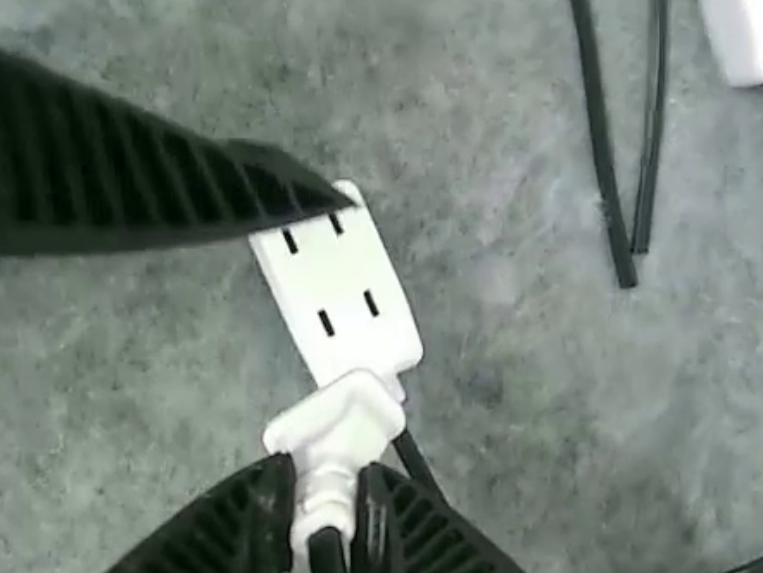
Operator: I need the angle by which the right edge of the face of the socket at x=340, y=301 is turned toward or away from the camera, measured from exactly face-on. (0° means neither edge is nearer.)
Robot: 6 degrees away
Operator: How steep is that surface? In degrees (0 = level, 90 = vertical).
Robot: 5 degrees
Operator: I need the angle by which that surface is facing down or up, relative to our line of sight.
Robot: 3 degrees up
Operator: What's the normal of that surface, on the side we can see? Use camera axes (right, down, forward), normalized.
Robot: x=0.15, y=-0.08, z=-0.99
